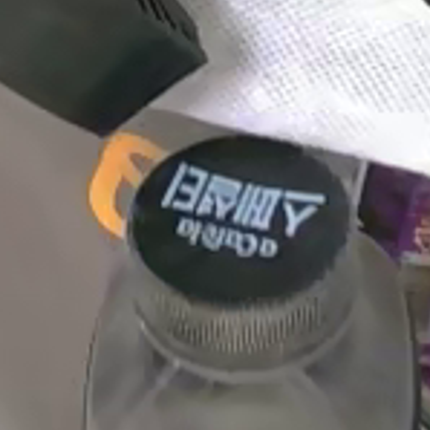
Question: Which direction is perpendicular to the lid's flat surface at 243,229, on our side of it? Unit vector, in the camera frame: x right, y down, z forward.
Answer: x=-0.13, y=-0.41, z=-0.90

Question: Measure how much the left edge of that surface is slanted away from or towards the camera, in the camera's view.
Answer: away by 7 deg

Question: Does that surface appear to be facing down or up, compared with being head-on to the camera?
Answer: up

